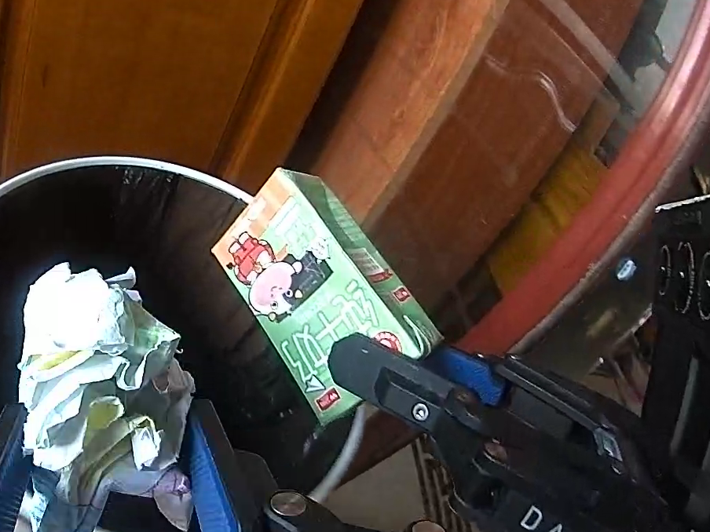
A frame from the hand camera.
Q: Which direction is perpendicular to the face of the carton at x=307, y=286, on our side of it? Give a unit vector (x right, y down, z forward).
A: x=-0.41, y=0.06, z=-0.91
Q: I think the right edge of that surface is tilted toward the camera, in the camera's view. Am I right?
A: Yes.
